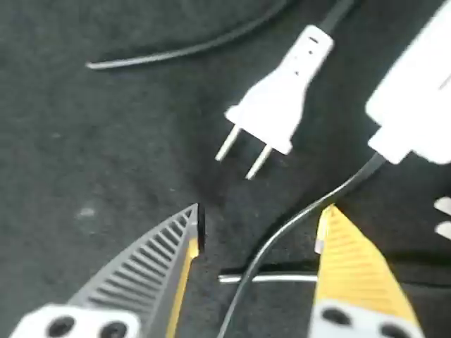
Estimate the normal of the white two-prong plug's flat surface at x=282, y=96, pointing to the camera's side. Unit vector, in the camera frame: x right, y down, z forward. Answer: (0.02, 0.18, -0.98)
